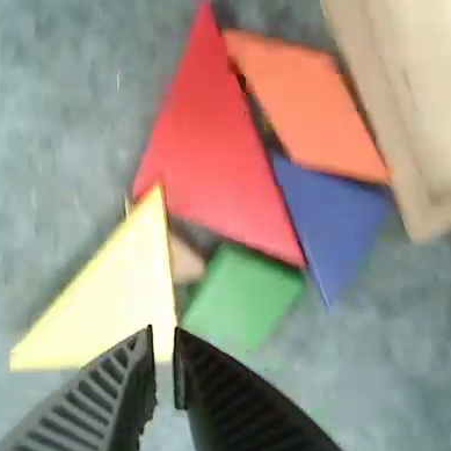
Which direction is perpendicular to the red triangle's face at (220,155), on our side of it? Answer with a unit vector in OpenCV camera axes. (0.01, 0.33, -0.94)
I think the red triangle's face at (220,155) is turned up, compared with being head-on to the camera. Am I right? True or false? False
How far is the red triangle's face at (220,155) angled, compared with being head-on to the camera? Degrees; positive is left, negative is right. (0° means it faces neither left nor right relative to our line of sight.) 0
